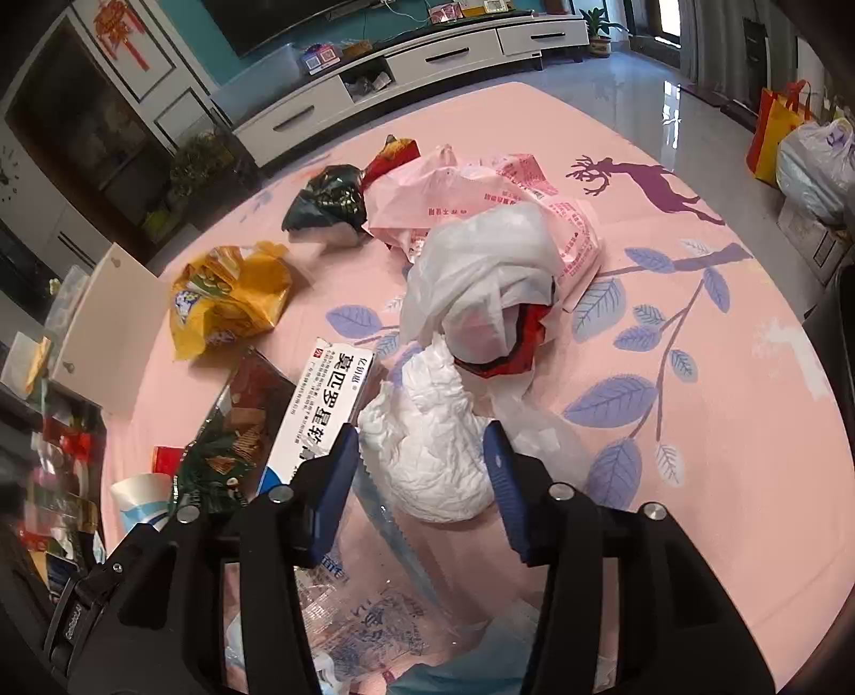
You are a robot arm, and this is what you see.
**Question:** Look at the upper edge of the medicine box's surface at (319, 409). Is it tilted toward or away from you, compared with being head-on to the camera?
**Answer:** Away from me.

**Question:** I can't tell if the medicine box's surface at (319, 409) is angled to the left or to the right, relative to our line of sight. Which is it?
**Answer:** To the left.

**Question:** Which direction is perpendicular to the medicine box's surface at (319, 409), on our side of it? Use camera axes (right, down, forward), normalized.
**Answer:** (-0.29, -0.44, -0.85)

